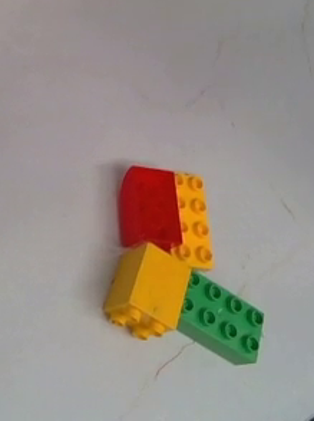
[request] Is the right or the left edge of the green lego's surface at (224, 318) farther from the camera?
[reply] The right edge
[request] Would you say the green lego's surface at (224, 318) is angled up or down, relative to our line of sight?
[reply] Up
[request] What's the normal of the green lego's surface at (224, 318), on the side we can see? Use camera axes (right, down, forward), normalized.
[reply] (0.54, -0.26, -0.80)
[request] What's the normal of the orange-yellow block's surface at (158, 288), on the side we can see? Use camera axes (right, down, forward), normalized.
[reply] (0.51, -0.29, -0.81)
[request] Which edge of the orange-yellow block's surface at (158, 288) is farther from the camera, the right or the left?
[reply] The right edge
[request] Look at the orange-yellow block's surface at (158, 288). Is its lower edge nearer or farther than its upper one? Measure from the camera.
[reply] Nearer
